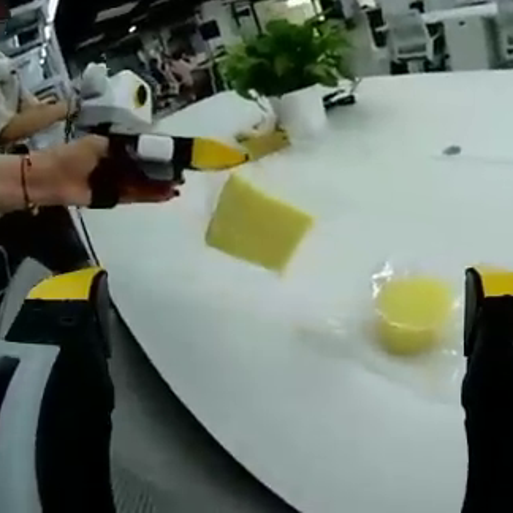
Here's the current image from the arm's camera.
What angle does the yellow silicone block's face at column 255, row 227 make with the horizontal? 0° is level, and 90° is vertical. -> 63°
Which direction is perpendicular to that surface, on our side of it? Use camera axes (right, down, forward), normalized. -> x=-0.10, y=0.21, z=-0.97
